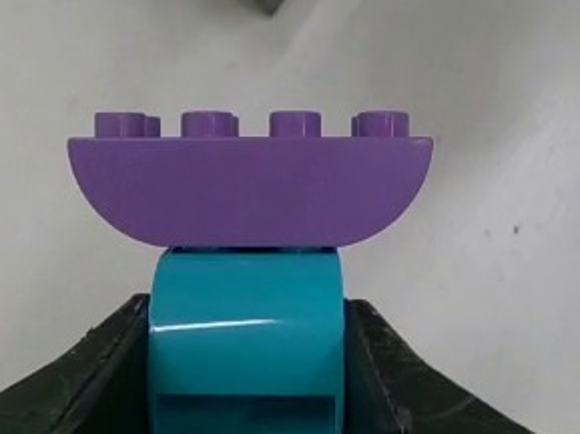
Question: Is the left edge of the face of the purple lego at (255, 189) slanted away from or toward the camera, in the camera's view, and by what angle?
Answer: 3 degrees away

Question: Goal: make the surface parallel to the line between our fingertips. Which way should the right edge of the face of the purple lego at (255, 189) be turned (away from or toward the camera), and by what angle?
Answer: turn it 1 degree away from the camera

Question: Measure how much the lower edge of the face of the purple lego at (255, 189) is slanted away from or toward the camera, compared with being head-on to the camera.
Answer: 9 degrees away

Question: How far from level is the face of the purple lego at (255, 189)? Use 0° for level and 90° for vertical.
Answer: 26 degrees

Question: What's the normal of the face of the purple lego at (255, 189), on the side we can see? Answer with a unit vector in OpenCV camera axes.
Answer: (-0.01, 0.19, -0.98)

